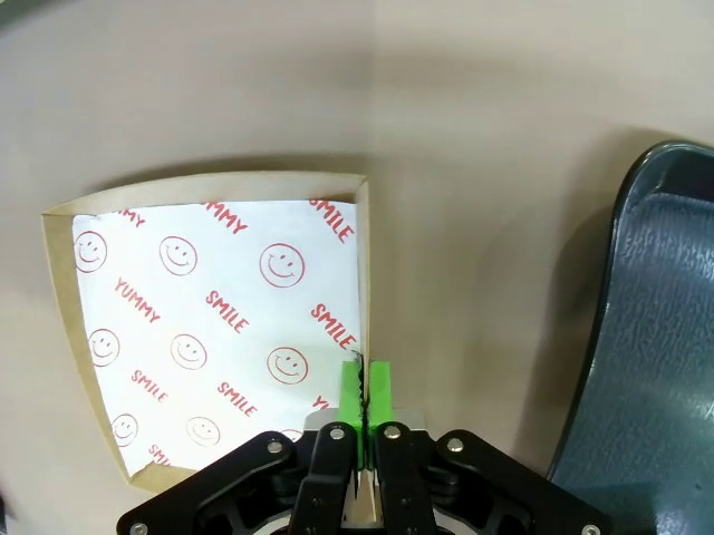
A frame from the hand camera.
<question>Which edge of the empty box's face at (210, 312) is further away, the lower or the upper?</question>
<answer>lower</answer>
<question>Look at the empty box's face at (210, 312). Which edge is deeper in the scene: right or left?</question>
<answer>left</answer>
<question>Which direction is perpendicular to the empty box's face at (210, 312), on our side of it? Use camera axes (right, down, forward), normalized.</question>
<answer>x=-0.09, y=0.28, z=-0.96</answer>
